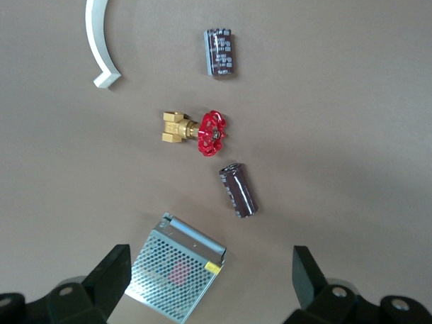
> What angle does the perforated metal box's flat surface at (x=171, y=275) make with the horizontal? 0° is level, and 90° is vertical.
1°
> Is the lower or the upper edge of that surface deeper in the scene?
lower
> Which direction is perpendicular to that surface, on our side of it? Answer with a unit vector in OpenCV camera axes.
(-0.17, 0.27, -0.95)
